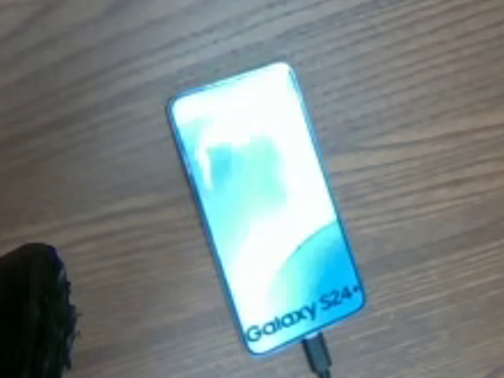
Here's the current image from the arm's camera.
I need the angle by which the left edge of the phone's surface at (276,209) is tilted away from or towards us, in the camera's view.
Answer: towards us by 8 degrees
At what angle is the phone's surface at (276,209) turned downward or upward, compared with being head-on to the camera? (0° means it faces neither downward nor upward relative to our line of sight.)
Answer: downward by 6 degrees
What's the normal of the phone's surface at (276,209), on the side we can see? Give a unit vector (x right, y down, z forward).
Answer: [0.11, 0.08, -0.99]
